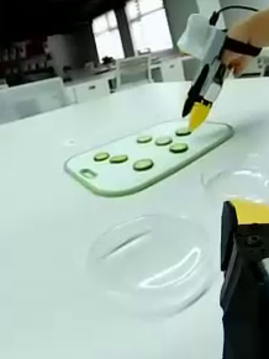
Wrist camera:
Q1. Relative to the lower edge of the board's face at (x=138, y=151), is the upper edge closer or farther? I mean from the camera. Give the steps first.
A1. Normal (right, down, forward): [-0.18, -0.88, -0.45]
Result: farther

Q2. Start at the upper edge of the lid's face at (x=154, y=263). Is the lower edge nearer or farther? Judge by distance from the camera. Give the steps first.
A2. Normal (right, down, forward): [-0.17, -0.88, -0.45]
Result: nearer

